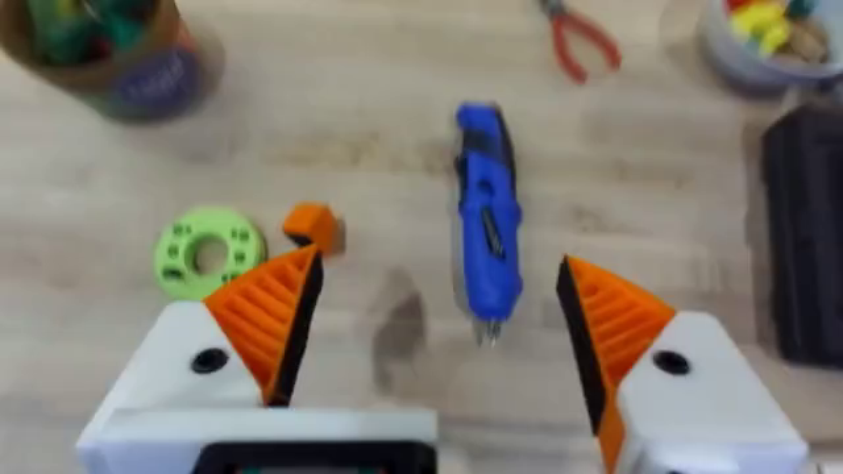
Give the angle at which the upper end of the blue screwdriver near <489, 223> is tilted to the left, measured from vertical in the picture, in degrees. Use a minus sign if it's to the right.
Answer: 3
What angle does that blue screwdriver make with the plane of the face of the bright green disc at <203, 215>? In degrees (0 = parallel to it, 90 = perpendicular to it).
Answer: 4 degrees
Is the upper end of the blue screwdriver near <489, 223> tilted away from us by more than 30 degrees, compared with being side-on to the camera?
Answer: Nope
